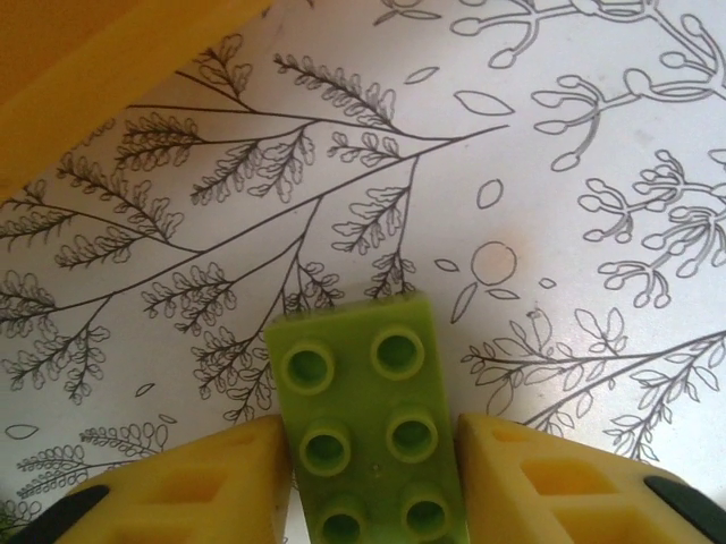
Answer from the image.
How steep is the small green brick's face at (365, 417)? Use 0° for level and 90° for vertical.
1 deg.
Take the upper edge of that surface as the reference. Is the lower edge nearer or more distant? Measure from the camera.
More distant.
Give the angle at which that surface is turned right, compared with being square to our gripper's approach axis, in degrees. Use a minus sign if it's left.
0
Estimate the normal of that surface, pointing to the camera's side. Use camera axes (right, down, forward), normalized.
x=-0.03, y=0.15, z=-0.99
